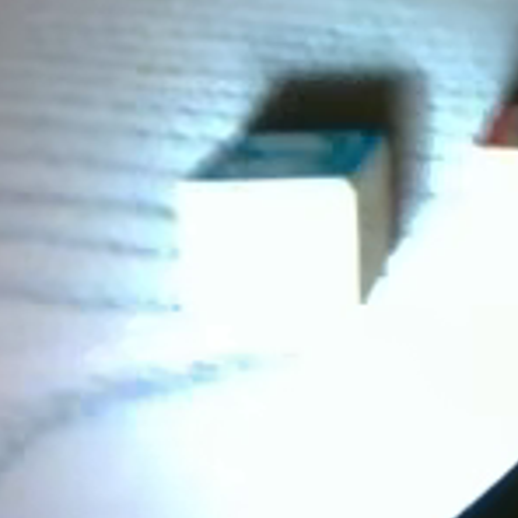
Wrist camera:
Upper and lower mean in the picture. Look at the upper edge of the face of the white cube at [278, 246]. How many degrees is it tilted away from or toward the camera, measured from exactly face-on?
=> 24° toward
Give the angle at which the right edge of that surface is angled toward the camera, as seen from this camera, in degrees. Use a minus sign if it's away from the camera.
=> 15
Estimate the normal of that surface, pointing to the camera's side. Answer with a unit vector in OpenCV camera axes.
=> (-0.25, 0.40, -0.88)
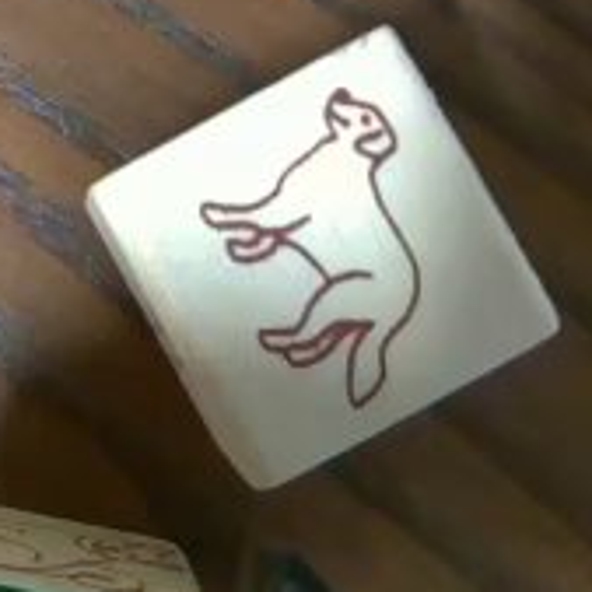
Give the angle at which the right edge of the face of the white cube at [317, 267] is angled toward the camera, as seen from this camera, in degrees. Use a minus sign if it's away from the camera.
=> -12
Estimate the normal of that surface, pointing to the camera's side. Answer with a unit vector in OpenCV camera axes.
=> (0.19, 0.04, -0.98)
